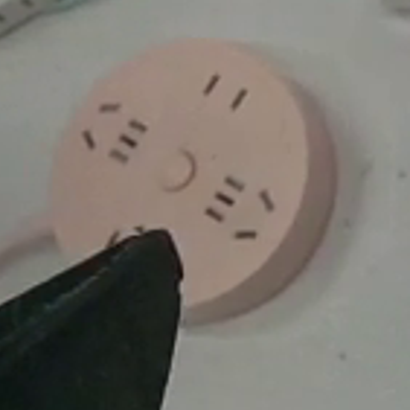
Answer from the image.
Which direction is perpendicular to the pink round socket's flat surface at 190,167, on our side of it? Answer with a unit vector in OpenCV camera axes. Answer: x=-0.42, y=-0.21, z=-0.88
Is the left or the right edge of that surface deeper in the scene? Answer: left
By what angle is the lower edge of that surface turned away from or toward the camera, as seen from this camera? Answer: toward by 15 deg
